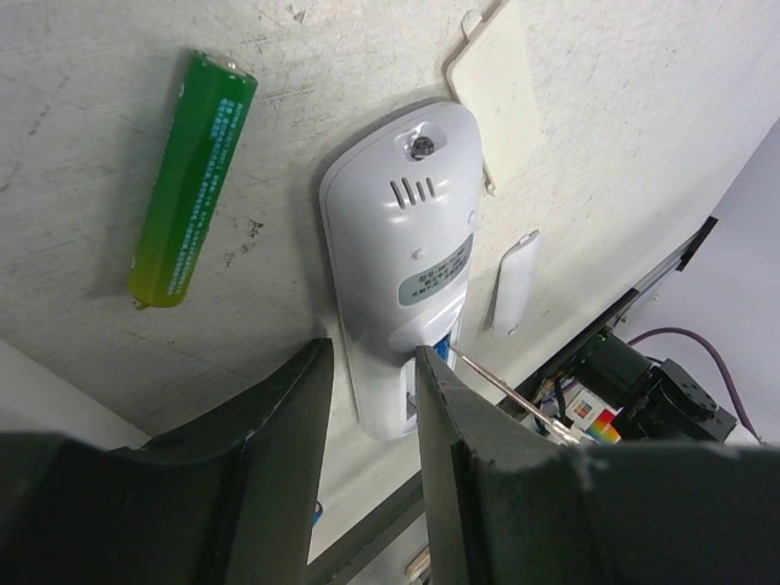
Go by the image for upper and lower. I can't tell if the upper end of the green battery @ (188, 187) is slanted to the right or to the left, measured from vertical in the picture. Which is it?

Right.

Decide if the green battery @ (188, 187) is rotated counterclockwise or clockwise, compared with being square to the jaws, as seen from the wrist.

CW.

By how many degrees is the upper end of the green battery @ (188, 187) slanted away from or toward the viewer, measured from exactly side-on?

Toward by 20 degrees.

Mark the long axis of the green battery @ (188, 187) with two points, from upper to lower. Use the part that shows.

(231, 59) and (148, 310)

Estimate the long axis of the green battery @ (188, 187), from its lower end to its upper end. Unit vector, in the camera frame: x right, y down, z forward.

x=0.45, y=-0.82, z=-0.35

